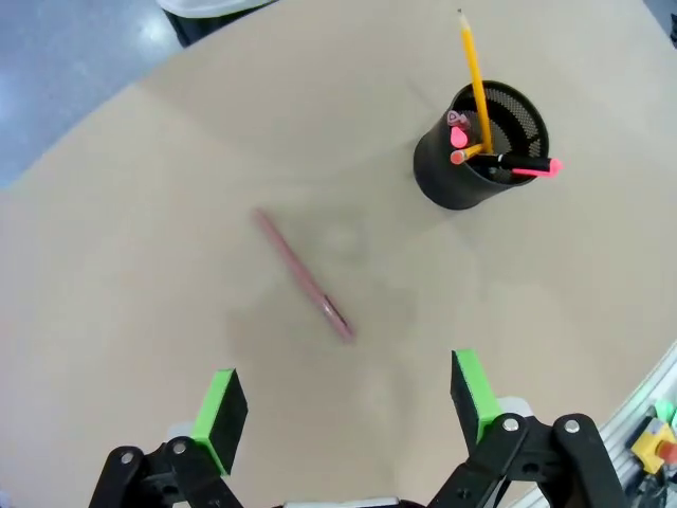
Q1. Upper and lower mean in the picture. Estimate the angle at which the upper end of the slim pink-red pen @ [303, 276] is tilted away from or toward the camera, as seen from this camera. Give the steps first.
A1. Ends: upper [255, 210]; lower [352, 340]
Axis, lower to upper (right, down, forward): (-0.60, -0.80, 0.02)
Result: Away by 2°

